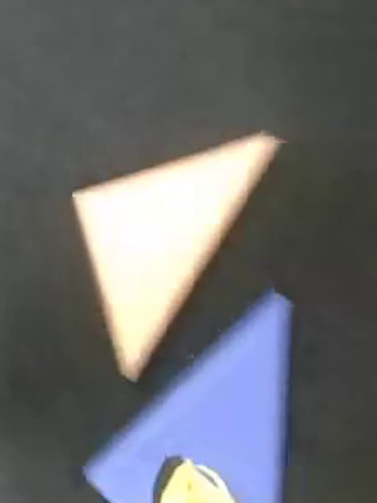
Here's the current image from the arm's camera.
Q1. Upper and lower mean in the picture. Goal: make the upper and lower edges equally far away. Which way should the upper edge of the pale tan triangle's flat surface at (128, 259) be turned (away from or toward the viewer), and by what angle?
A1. turn it away from the viewer by 4°

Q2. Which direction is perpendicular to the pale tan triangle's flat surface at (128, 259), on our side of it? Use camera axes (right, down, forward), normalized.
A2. x=0.13, y=0.05, z=-0.99

